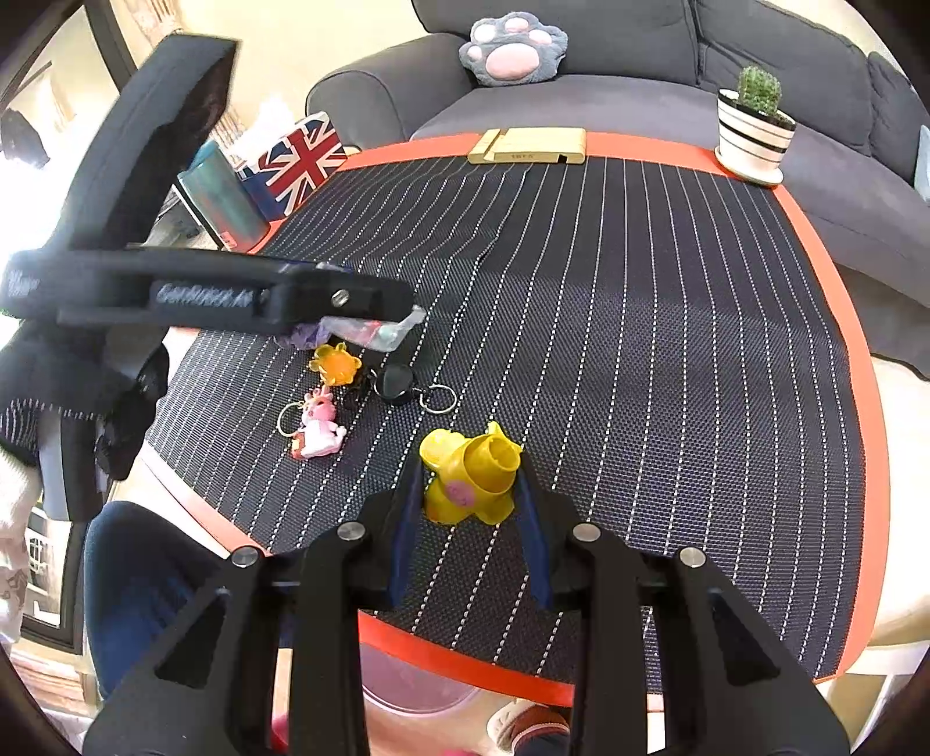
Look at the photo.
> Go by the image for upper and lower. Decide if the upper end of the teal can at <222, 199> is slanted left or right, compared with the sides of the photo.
Left
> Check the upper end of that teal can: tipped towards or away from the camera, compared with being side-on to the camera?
Towards the camera
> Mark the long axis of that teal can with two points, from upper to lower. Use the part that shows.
<195, 150> and <252, 247>
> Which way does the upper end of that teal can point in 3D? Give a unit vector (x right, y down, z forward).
(-0.18, -0.55, -0.82)
